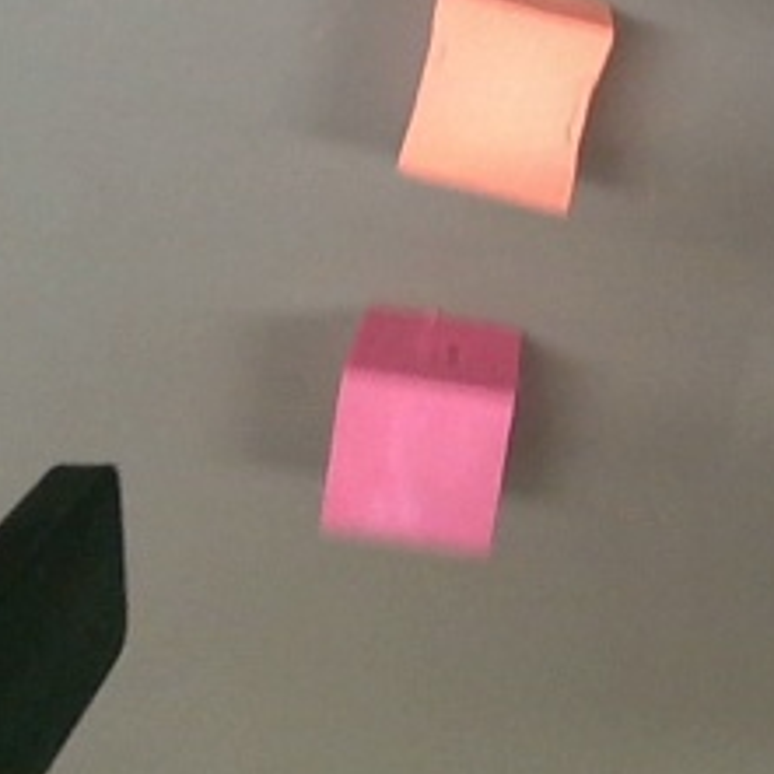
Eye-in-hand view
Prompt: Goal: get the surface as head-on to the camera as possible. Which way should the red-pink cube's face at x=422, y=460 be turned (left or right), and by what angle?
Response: Turn it 6 deg right

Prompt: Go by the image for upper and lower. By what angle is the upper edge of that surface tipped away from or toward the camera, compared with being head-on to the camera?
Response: 28 deg toward the camera

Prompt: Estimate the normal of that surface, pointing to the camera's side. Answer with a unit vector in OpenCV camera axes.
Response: x=-0.12, y=0.42, z=-0.90

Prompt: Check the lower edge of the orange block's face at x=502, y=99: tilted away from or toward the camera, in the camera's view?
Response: Away from the camera

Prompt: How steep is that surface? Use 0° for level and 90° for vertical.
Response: 2 deg

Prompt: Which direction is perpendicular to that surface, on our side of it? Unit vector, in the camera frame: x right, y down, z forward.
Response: x=-0.09, y=0.43, z=-0.90

